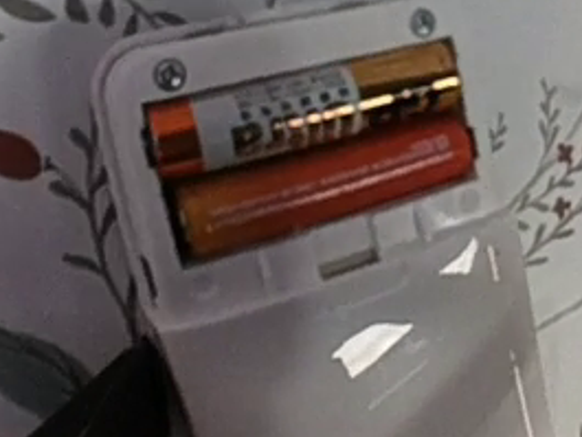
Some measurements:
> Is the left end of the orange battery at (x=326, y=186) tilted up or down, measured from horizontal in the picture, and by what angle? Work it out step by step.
Ends: left (x=180, y=226); right (x=472, y=141)
Result: 16° down
